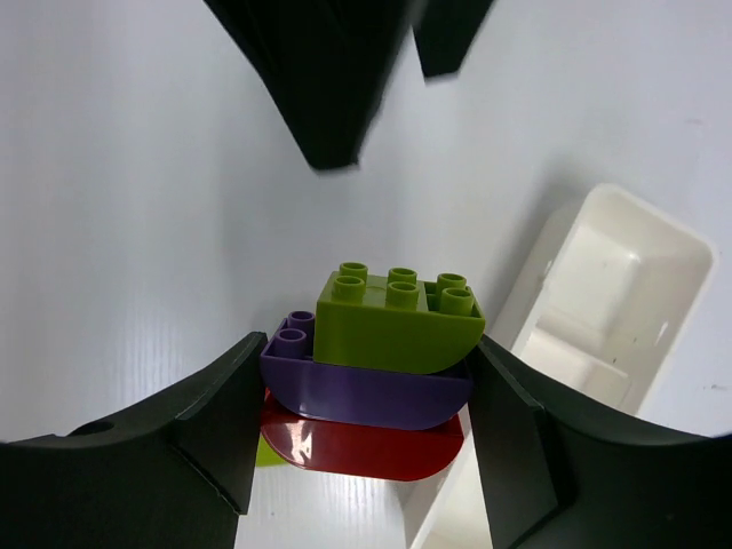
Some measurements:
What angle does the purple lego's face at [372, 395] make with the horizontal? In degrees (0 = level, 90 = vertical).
14 degrees
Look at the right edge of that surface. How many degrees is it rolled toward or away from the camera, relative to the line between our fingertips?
Toward the camera by 4 degrees
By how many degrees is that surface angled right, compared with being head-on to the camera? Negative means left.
-4
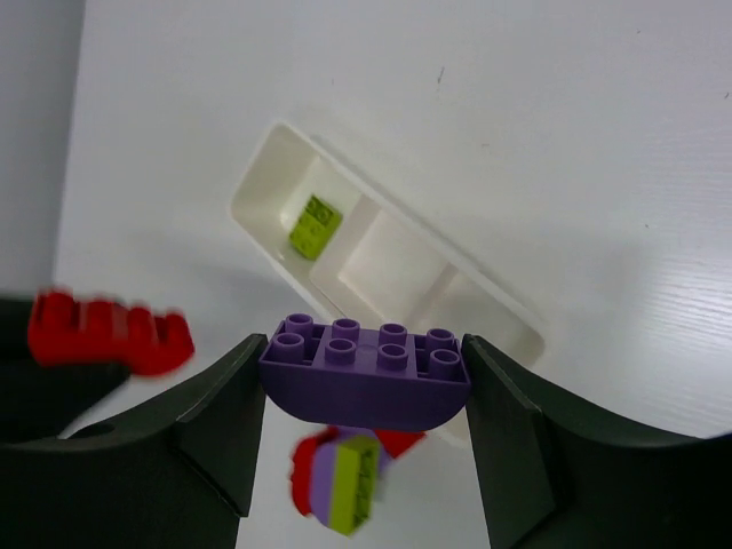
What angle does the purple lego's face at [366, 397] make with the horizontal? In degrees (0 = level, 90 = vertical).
35 degrees
